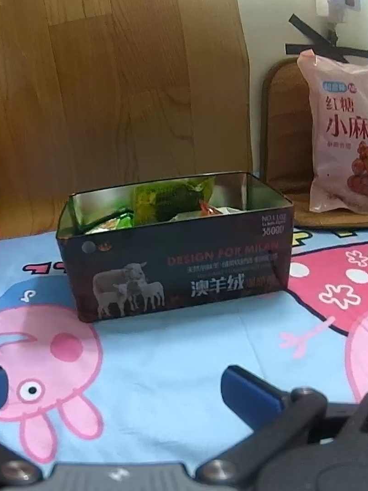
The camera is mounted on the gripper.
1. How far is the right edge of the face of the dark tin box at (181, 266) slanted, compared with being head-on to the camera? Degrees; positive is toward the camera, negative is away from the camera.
-14
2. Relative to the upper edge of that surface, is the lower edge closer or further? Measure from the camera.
Further.
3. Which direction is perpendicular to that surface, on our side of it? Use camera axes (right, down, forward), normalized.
x=0.21, y=0.43, z=-0.88
